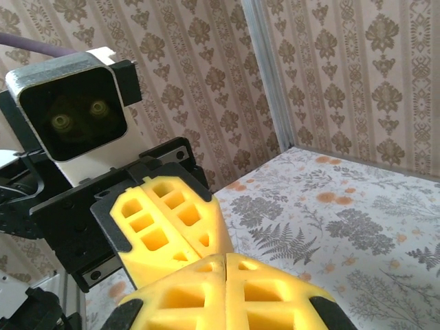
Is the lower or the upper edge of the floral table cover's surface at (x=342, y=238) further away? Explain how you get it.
Normal (right, down, forward): x=-0.32, y=-0.86, z=-0.40
Result: upper
